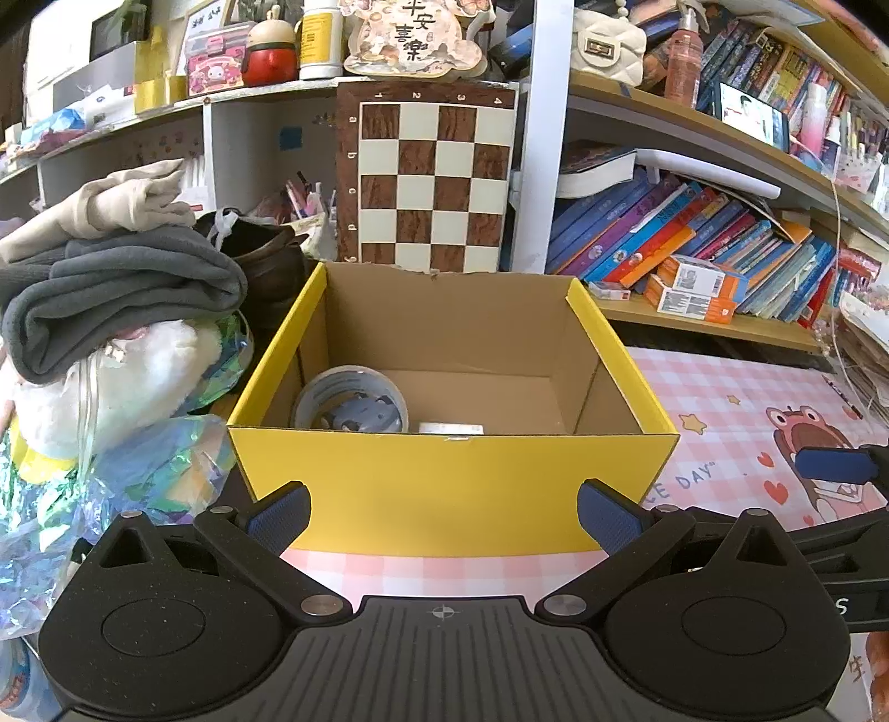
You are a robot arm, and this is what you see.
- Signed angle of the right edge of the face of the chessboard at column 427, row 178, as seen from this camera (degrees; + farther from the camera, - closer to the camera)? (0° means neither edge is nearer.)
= 1
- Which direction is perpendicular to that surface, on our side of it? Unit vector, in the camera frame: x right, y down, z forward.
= x=0.05, y=0.55, z=-0.84
